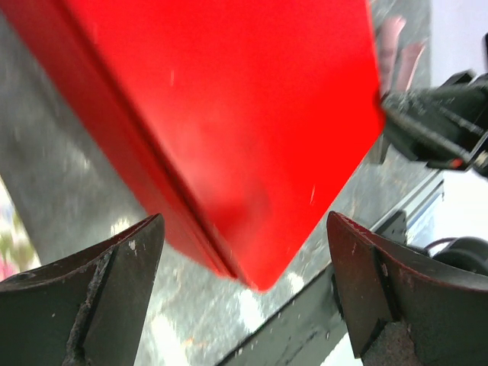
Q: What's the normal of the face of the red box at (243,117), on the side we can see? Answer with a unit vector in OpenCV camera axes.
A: [0.65, 0.09, -0.75]
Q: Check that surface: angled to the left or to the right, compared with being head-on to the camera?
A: to the right
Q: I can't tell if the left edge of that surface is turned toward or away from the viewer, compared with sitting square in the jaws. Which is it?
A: toward the viewer
